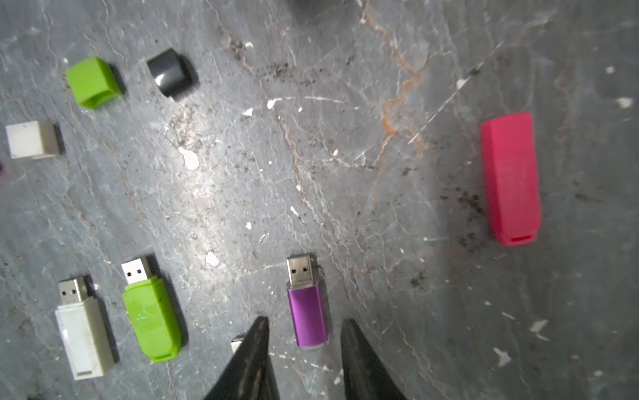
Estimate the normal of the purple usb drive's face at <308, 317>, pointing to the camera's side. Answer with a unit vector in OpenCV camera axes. (0.01, 0.08, -1.00)
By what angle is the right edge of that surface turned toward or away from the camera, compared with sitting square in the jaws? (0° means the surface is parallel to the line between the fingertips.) toward the camera by 2°
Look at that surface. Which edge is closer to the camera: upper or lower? the upper edge
